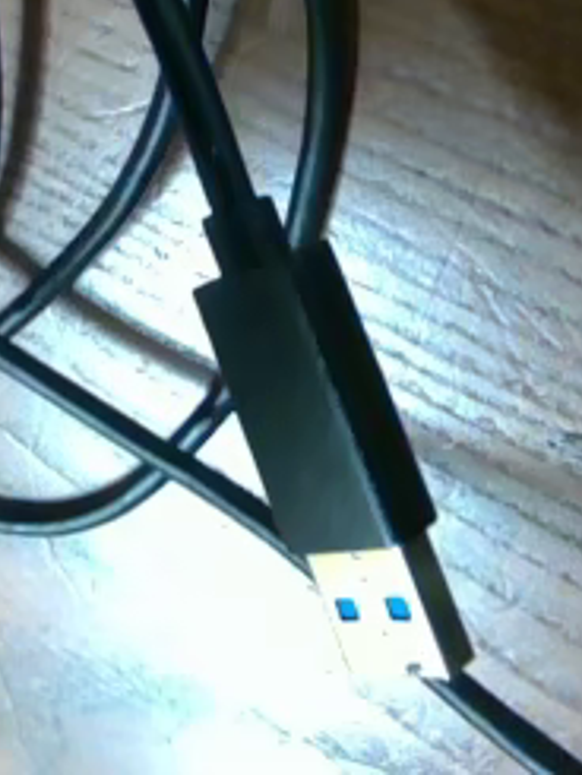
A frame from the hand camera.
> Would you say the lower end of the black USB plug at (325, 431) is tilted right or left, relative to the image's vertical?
Right
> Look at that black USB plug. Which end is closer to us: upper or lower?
The upper end
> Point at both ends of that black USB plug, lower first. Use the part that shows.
(423, 683) and (237, 208)
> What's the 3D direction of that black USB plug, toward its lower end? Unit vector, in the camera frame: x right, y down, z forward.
[0.35, 0.92, 0.16]
